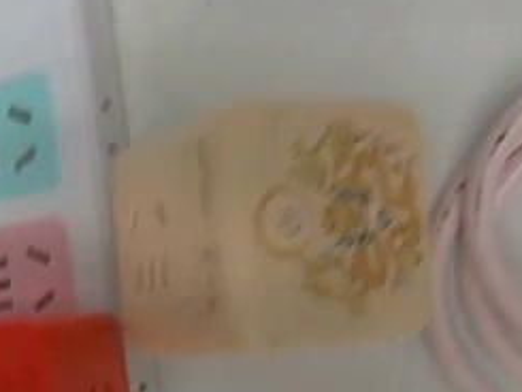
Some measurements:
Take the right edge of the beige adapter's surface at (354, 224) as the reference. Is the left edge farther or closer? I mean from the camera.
closer
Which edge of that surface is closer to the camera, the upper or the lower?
lower
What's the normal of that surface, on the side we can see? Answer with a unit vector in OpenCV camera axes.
(0.57, -0.16, -0.80)
